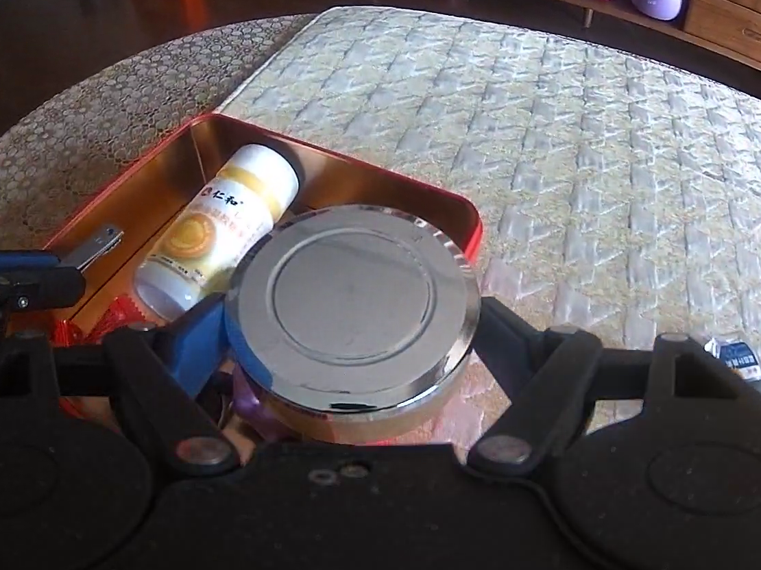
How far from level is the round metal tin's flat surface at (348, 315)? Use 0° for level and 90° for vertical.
6 degrees.
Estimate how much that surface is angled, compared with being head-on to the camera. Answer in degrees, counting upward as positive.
27
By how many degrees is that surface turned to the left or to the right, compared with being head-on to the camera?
5 degrees left.
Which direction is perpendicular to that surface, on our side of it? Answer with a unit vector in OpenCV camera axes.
(-0.03, -0.51, -0.86)
